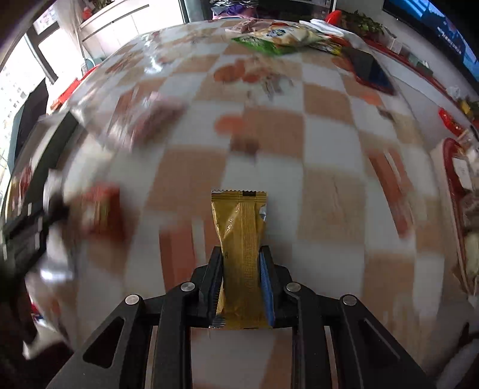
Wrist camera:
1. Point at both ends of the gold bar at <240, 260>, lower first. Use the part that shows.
<244, 329> and <236, 189>
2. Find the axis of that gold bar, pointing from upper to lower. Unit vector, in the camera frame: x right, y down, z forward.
x=0.05, y=0.91, z=-0.41
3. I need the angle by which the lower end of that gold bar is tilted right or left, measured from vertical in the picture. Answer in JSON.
{"direction": "right", "degrees": 3}
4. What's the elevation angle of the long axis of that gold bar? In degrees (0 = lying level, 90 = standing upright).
2 degrees.
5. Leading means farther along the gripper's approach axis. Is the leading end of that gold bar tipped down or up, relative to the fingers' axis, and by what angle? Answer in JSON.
{"direction": "up", "degrees": 54}
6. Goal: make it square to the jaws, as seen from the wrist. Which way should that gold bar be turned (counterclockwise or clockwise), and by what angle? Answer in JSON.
{"turn": "clockwise", "degrees": 4}
